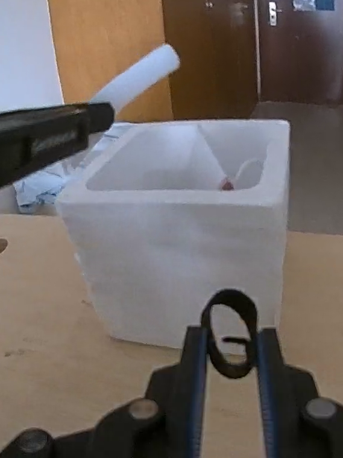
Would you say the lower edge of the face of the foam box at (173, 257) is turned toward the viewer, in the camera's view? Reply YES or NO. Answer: NO
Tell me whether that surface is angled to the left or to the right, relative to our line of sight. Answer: to the left
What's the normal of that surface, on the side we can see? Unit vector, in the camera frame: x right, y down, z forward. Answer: [-0.27, 0.55, -0.79]
